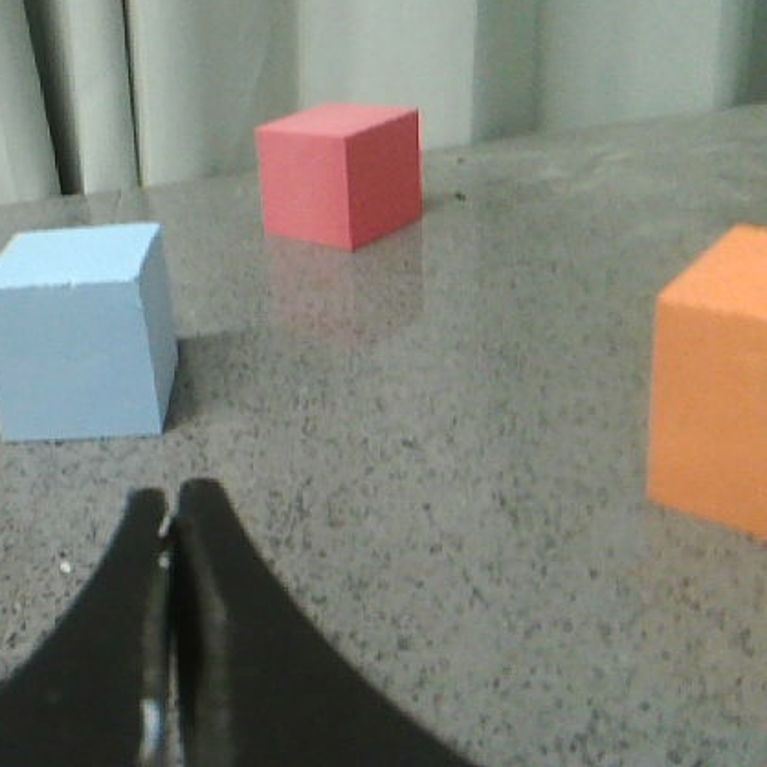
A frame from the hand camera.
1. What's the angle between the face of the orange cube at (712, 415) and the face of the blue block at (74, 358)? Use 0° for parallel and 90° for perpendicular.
42°
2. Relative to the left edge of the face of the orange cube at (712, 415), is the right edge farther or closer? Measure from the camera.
closer
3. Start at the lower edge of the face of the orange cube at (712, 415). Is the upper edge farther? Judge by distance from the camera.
no
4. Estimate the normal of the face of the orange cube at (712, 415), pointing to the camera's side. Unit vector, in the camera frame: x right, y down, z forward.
[-0.58, 0.43, -0.69]
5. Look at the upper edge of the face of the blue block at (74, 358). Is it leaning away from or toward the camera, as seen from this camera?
toward the camera
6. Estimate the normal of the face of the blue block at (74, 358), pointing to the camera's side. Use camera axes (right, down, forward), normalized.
[0.11, 0.48, -0.87]
